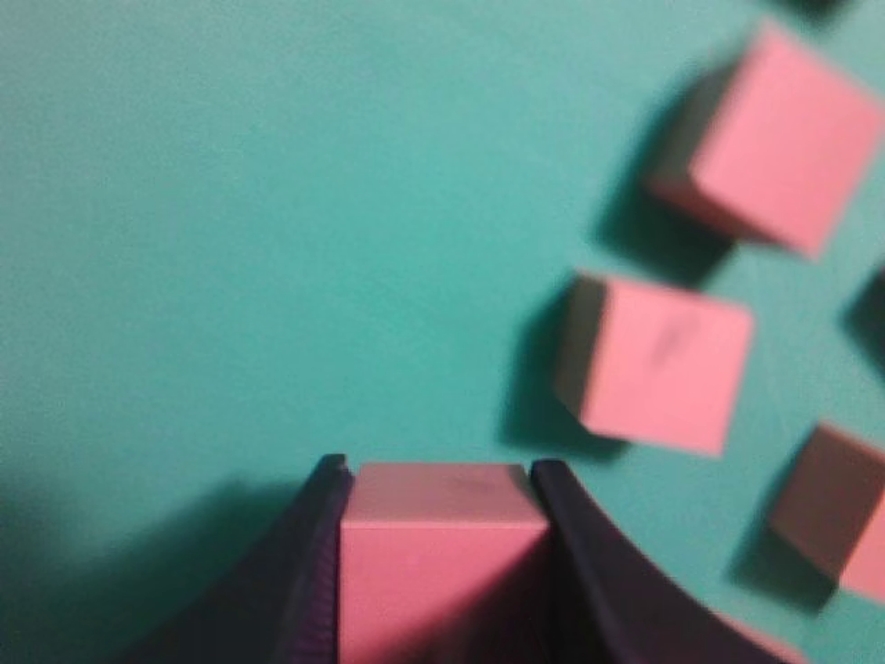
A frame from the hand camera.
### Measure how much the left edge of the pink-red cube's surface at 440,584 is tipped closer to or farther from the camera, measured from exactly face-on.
0°

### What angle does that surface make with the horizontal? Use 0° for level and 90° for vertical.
6°

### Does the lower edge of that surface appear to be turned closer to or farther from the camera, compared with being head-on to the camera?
Farther

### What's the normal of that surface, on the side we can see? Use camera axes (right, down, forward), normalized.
x=0.01, y=0.13, z=-0.99

